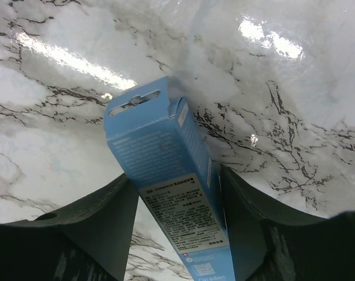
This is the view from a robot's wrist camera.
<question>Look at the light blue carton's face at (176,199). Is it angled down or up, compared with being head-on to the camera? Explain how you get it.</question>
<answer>Normal (right, down, forward): [-0.10, 0.49, -0.87]
Result: Down.</answer>
